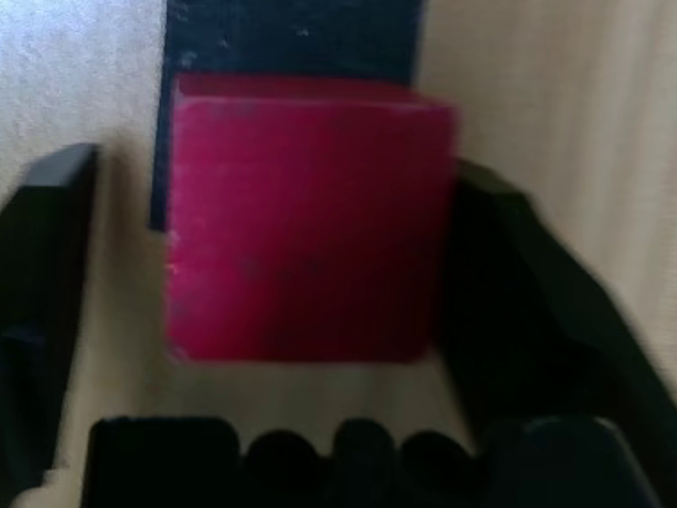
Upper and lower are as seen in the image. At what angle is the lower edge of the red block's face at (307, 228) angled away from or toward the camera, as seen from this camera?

Away by 18°.

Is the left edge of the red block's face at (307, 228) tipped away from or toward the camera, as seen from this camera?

Toward.

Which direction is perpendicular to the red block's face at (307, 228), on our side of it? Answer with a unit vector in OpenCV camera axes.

(0.18, 0.34, -0.93)

